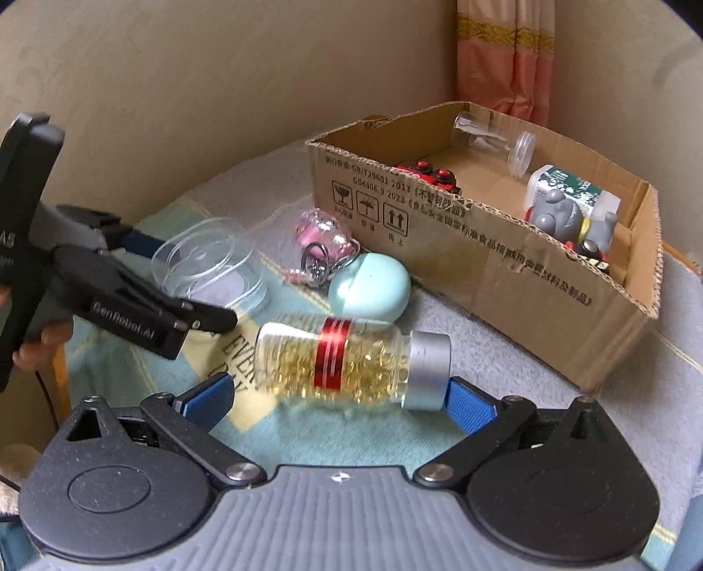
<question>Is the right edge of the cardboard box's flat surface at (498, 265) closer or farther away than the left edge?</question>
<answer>closer</answer>
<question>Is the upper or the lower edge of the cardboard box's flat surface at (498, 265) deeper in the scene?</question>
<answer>the lower edge</answer>
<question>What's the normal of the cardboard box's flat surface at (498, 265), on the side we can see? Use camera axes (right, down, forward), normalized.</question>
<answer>(-0.70, 0.52, -0.48)</answer>
